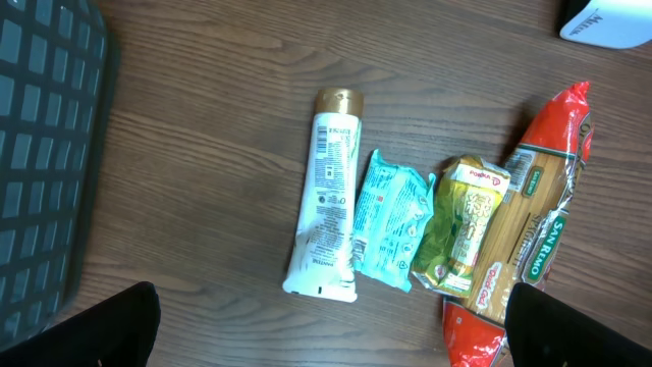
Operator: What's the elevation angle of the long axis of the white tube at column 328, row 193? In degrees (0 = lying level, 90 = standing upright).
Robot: 5 degrees.
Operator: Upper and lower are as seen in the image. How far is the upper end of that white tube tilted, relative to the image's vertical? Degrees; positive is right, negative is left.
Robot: 7
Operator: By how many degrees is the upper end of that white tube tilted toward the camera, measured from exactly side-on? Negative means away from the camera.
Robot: 8
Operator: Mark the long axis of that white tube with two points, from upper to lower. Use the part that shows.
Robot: column 340, row 89 and column 316, row 298
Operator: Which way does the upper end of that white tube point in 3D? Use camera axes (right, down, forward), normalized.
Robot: x=0.11, y=-0.99, z=-0.09
